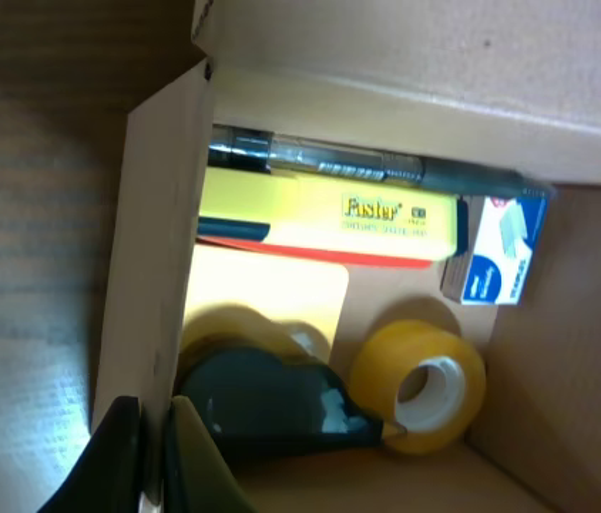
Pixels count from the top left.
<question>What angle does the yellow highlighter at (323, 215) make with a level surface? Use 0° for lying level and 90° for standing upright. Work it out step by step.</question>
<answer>Ends: right (468, 231); left (200, 202)
Axis, left to right (right, down, forward): [0.83, 0.07, 0.56]
Up: [0.47, 0.22, -0.86]
Result: 5 degrees.</answer>
